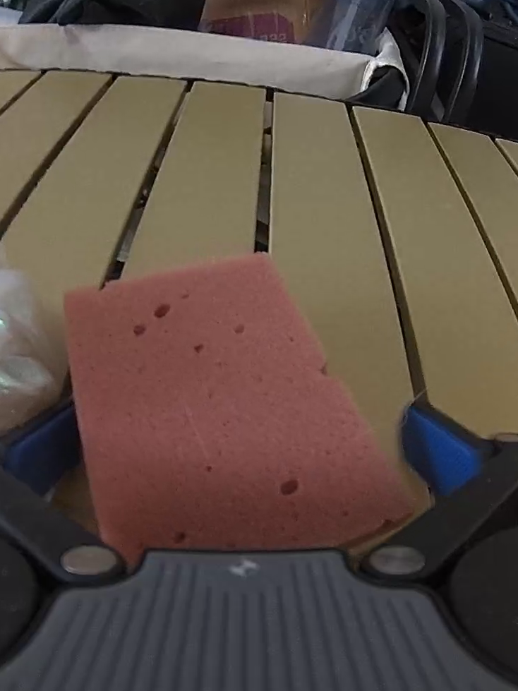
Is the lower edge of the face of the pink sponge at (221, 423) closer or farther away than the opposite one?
closer
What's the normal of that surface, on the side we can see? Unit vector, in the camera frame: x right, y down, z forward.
[0.05, -0.63, -0.77]
